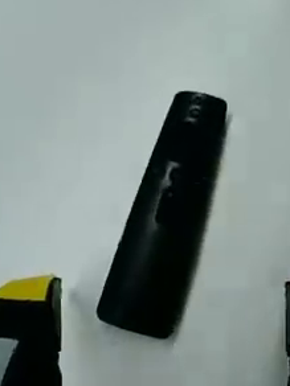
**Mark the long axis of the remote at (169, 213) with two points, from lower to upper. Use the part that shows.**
(134, 332) and (204, 93)

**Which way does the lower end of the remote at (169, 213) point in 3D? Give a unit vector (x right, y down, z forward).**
(-0.30, 0.89, -0.33)

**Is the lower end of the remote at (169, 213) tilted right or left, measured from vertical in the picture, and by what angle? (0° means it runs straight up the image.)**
Left by 16 deg.

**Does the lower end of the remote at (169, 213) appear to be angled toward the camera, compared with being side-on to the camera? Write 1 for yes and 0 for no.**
1

